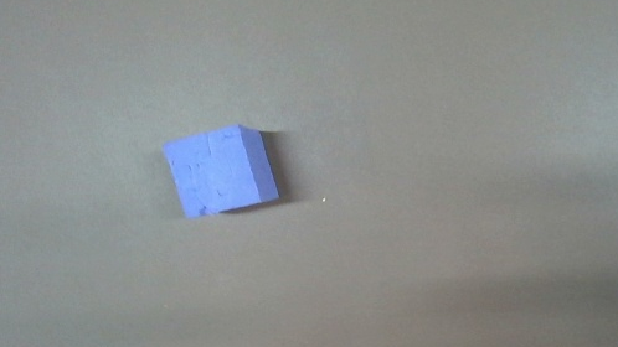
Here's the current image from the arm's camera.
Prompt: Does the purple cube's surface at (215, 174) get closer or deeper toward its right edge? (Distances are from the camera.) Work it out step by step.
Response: Normal (right, down, forward): (-0.15, 0.00, -0.99)
Result: Closer.

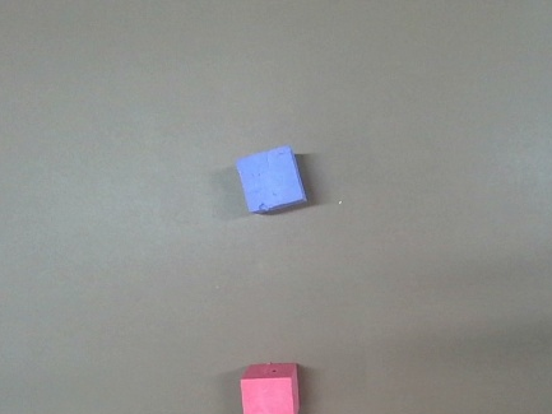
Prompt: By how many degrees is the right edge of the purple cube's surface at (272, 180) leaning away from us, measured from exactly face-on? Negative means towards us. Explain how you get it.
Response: Normal (right, down, forward): (-0.09, -0.07, -0.99)
Result: -6

